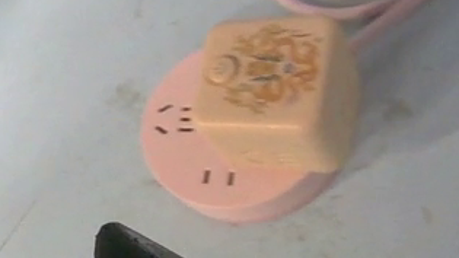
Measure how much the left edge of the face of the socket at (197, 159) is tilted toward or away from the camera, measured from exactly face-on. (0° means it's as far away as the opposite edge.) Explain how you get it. Normal (right, down, forward): (-0.27, -0.37, -0.89)
Result: 19° away from the camera.
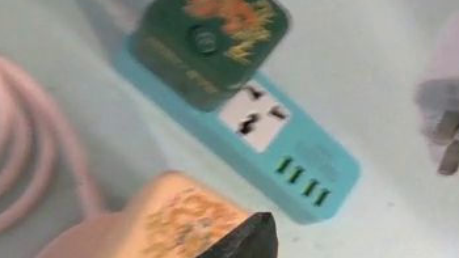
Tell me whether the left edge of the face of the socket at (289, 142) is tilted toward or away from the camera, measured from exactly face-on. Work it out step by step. Normal (right, down, forward): (0.31, -0.20, -0.93)
Result: Toward the camera.
